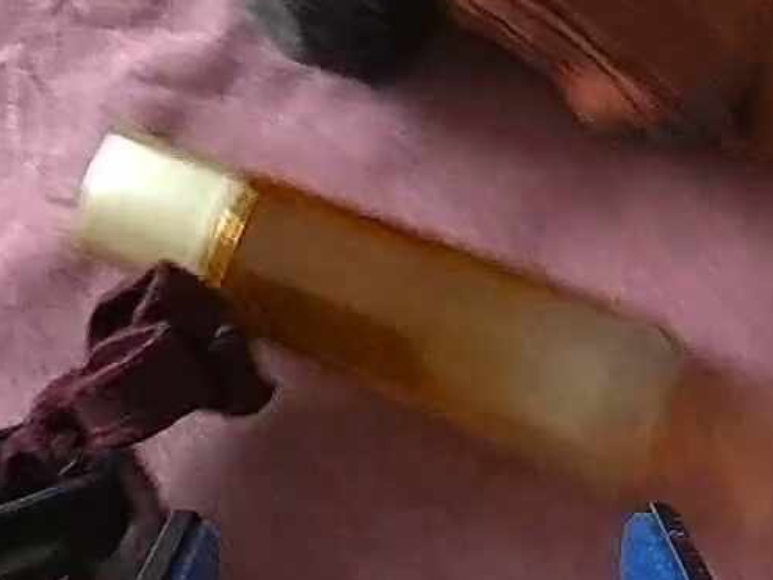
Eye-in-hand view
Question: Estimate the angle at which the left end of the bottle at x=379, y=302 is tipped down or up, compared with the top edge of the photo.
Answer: Up by 24°

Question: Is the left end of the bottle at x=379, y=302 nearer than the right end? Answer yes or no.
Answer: No

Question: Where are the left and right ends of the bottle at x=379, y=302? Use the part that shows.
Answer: x=88, y=169 and x=671, y=432

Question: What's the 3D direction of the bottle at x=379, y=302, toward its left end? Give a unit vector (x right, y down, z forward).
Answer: [-0.84, -0.37, 0.38]

